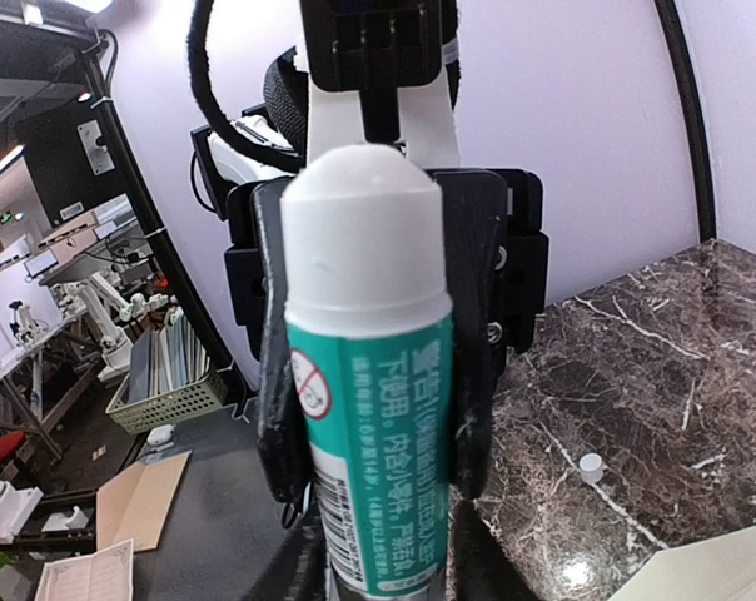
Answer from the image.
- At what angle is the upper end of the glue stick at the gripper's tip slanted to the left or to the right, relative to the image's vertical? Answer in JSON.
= {"direction": "left", "degrees": 5}
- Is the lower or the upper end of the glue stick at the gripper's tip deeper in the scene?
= Lower.
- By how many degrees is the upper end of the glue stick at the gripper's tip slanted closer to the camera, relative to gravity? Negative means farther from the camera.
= -3
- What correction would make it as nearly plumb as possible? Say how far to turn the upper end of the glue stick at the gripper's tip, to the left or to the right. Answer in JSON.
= {"turn": "left", "degrees": 17}
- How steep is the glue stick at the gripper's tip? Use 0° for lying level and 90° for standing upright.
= 72°.
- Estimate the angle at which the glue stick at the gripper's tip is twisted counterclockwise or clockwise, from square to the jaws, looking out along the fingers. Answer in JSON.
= {"direction": "CCW", "degrees": 3}
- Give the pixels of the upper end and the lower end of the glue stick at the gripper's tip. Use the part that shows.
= 358,146 and 396,600
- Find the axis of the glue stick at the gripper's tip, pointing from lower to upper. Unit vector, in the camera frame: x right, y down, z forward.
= [-0.07, -0.96, -0.27]
